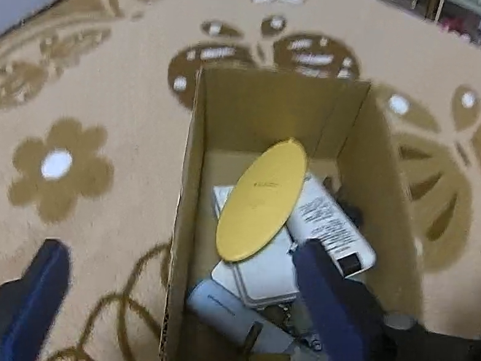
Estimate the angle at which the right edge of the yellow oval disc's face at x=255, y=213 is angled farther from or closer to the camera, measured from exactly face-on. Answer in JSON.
{"direction": "closer", "degrees": 8}
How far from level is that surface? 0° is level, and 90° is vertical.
20°.
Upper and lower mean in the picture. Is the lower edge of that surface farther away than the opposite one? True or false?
False.
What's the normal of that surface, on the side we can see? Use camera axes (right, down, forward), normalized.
[-0.13, -0.76, -0.64]
